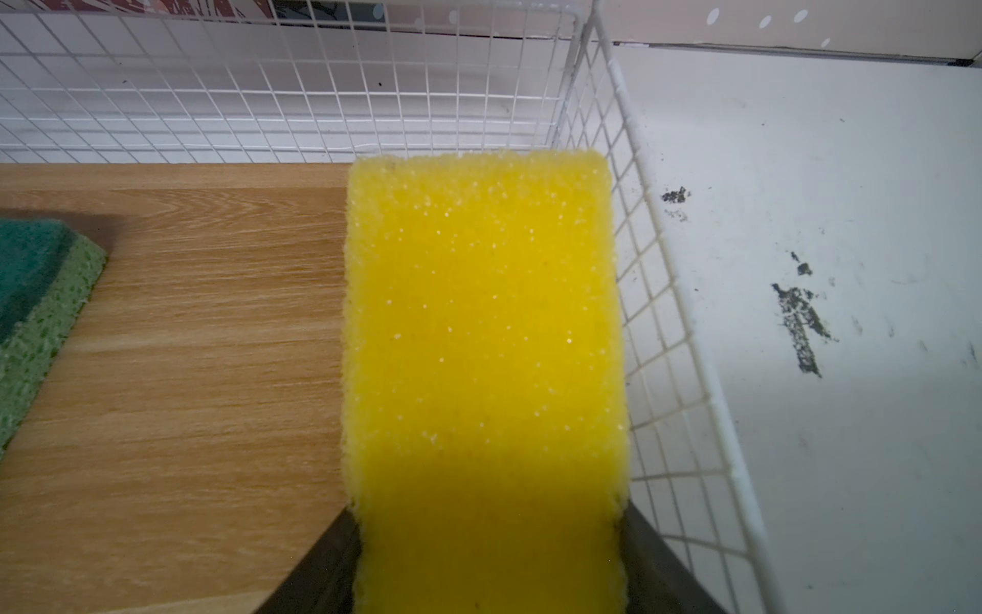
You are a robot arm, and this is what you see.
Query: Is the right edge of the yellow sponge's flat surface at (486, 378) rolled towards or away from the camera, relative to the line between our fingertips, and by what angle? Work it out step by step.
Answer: Normal (right, down, forward): (0.01, -0.13, -0.99)
Line between the fingertips: (1.00, 0.00, 0.01)
Result: 0 degrees.
